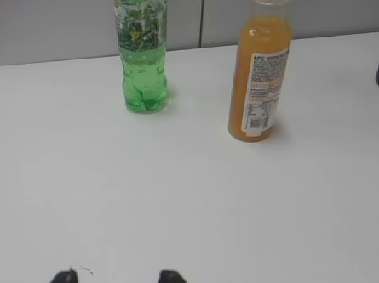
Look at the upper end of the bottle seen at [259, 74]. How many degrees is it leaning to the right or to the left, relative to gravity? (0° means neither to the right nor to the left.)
4 deg left
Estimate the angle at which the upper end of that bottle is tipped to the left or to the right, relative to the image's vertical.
7 deg right
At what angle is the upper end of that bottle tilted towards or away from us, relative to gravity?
4 deg away
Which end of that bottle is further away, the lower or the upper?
lower
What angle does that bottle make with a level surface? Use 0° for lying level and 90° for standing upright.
85 deg
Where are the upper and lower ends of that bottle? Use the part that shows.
[269, 0] and [250, 141]
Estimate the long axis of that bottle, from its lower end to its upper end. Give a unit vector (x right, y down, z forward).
(0.00, -0.81, -0.59)
